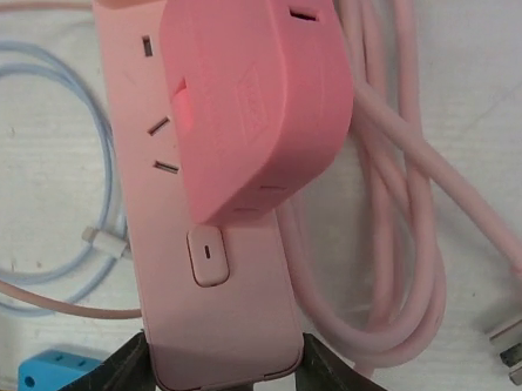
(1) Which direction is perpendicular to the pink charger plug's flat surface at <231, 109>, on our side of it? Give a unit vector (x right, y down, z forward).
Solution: (-0.85, 0.08, -0.51)
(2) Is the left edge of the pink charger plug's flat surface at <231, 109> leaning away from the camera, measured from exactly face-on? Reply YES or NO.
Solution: YES
